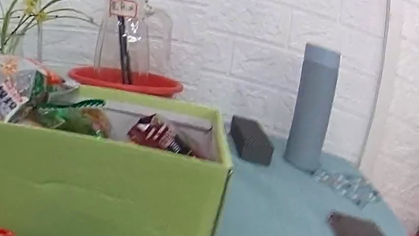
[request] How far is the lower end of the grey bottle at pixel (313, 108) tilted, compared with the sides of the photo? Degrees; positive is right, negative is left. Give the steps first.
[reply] Ends: lower (299, 169); upper (321, 46)
Result: -10
